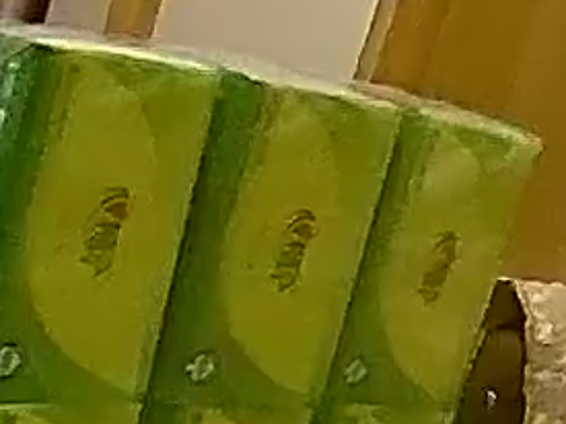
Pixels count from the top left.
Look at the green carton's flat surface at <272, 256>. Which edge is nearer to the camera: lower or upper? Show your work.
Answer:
Normal (right, down, forward): (0.58, 0.26, -0.77)
Result: upper
